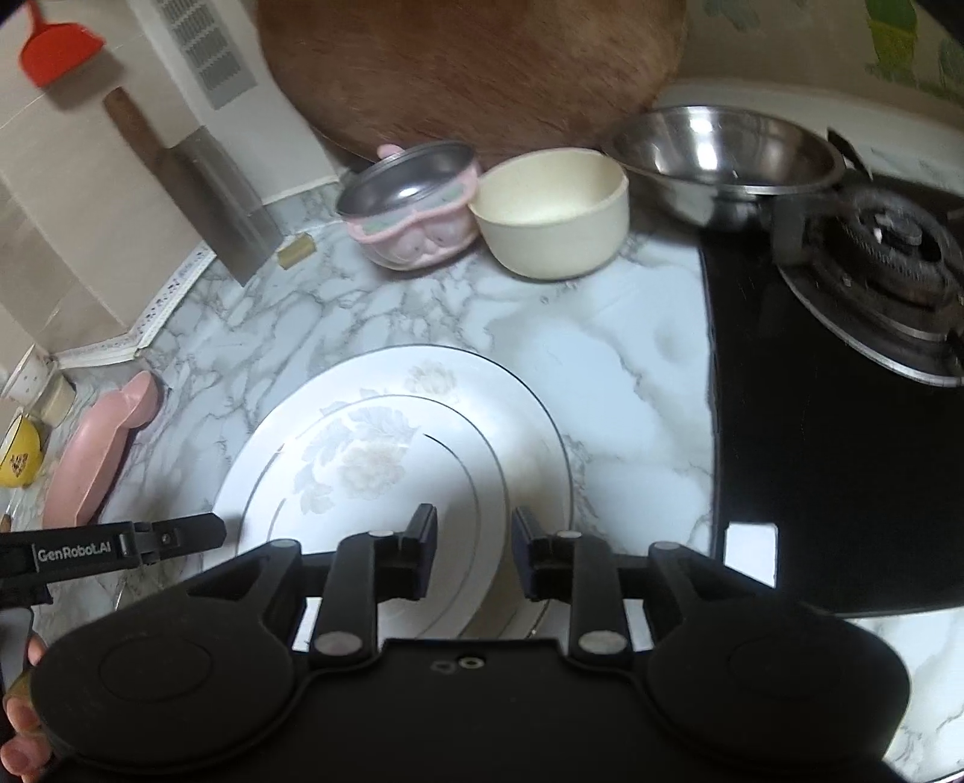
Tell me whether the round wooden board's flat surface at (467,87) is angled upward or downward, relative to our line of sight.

downward

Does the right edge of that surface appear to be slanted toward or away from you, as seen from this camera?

toward me

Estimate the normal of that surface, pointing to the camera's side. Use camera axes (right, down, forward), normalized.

(-0.14, 0.83, -0.53)

